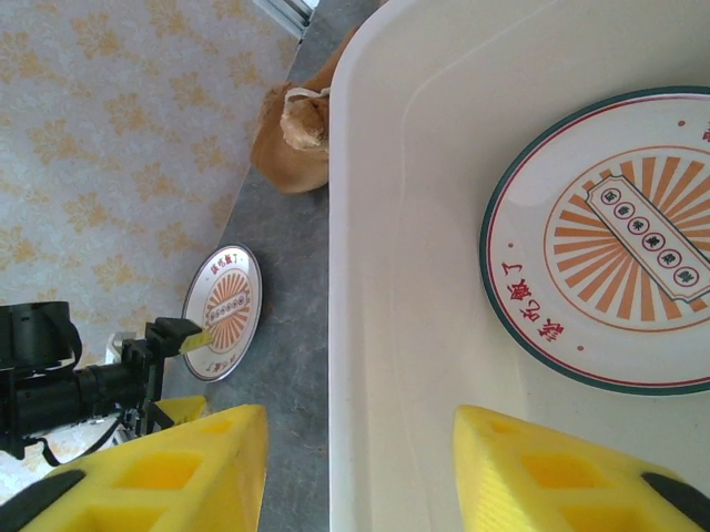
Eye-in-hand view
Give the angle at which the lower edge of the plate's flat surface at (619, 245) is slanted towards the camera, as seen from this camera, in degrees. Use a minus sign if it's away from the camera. 14
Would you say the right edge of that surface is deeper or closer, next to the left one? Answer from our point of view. Closer
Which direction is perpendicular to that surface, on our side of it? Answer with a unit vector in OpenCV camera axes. x=-0.67, y=-0.21, z=-0.71
